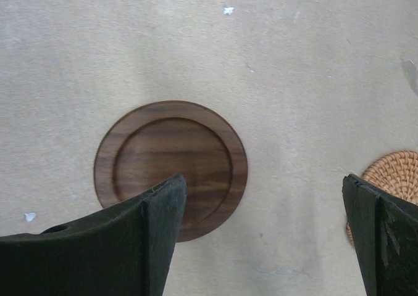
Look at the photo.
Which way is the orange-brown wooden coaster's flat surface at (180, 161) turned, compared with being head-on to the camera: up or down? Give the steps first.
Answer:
Normal (right, down, forward): [0.11, 0.17, -0.98]
Result: down
